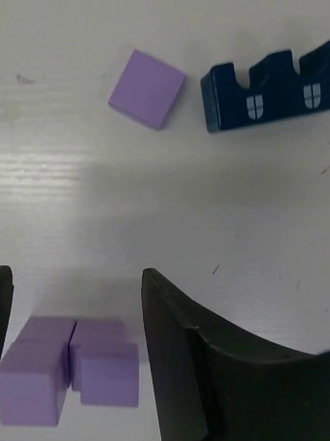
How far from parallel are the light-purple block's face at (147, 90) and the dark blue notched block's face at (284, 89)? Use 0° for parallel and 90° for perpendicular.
3°
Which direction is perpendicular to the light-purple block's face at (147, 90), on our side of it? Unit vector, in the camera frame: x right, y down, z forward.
(0.10, 0.14, -0.99)
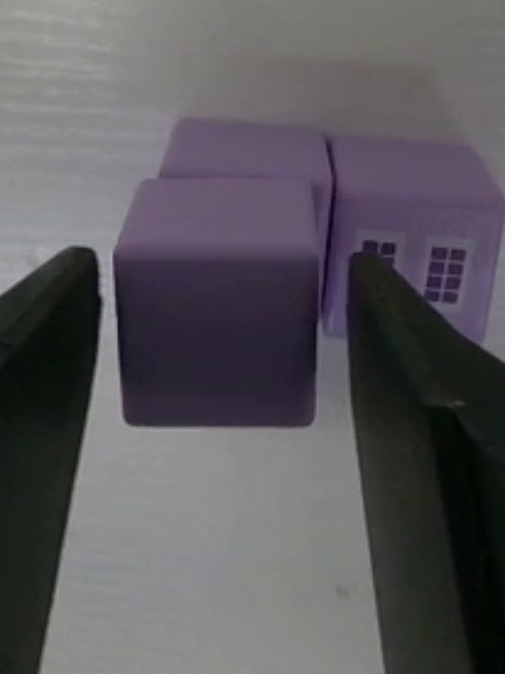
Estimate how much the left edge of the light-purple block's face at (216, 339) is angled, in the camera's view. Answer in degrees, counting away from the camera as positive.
8
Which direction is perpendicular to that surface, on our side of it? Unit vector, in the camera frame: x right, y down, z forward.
(-0.09, 0.53, -0.85)
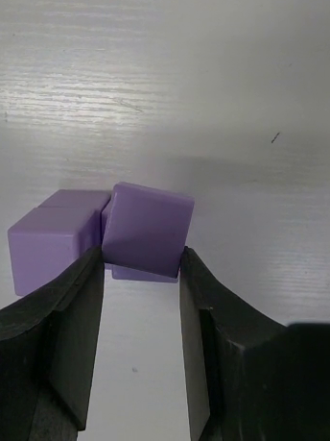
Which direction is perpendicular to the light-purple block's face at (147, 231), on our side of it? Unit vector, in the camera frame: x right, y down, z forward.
(0.04, 0.09, -1.00)
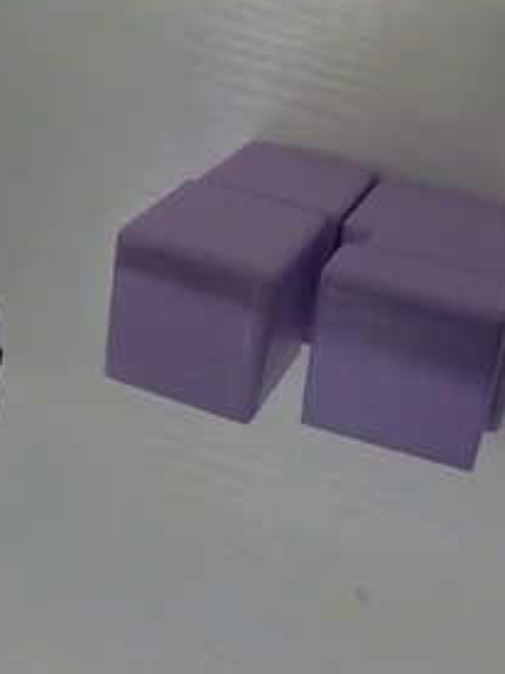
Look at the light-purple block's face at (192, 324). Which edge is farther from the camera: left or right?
the left edge
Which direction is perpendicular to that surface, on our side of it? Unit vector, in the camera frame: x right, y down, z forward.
(-0.37, 0.42, -0.83)
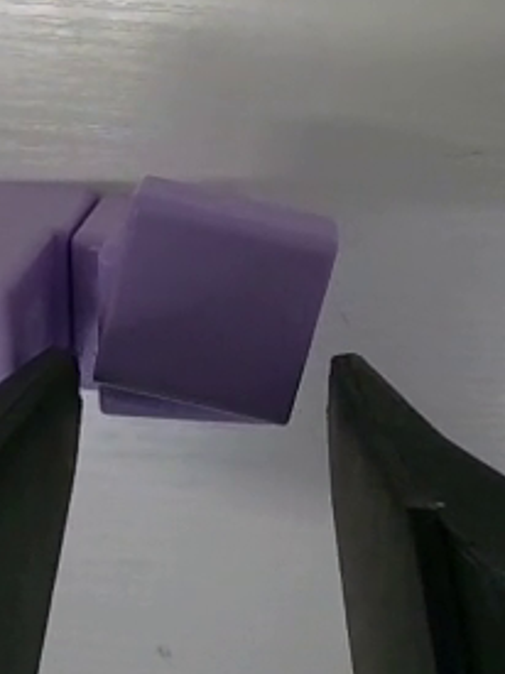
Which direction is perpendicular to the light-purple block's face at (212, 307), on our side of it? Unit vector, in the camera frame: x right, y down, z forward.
(0.05, 0.34, -0.94)
